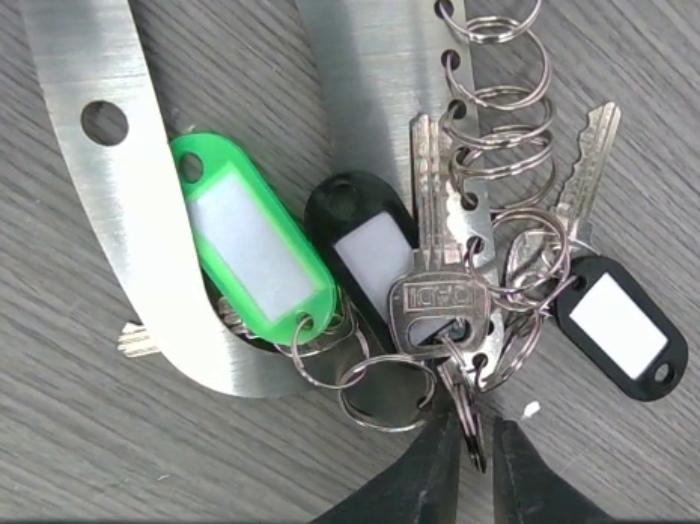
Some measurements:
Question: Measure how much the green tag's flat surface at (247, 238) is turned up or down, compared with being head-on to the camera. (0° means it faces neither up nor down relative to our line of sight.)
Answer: 3 degrees down

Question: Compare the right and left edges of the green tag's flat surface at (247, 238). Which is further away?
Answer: left

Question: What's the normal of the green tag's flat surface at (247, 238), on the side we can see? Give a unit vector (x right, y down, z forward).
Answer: [-0.18, 0.08, -0.98]

